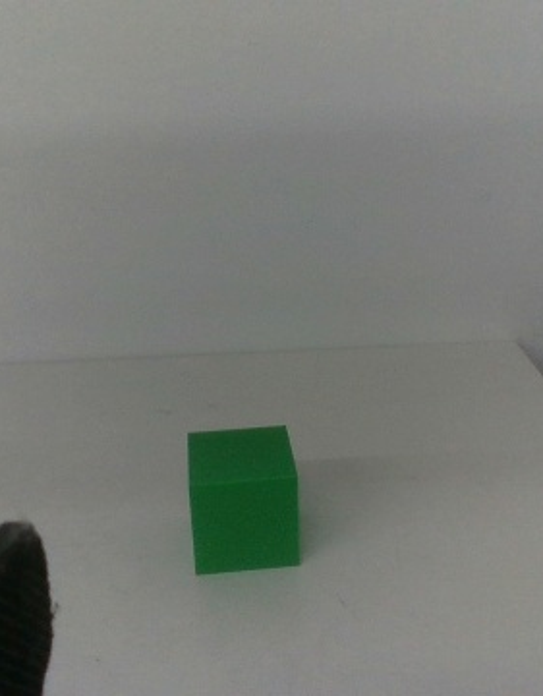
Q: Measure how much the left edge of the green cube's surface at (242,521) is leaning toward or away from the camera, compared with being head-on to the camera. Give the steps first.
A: Normal (right, down, forward): (0.12, 0.42, -0.90)
Result: Toward the camera by 6 degrees
